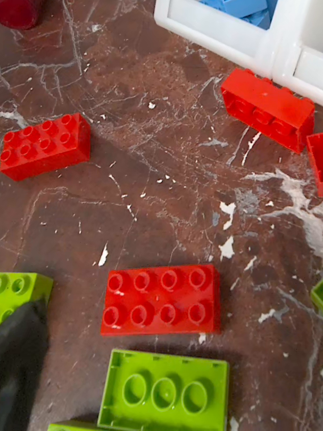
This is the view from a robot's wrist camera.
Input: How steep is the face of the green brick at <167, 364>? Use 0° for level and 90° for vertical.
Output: 2 deg
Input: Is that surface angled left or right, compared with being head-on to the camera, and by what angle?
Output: 20 deg left
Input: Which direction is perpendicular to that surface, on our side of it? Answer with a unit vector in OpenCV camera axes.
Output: x=-0.35, y=-0.31, z=-0.88
